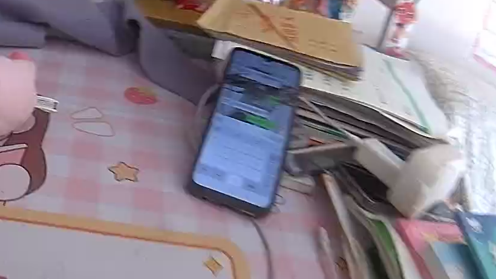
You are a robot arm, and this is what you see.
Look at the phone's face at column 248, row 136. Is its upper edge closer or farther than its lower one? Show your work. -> Normal (right, down, forward): (0.19, -0.47, -0.86)
Result: Farther.
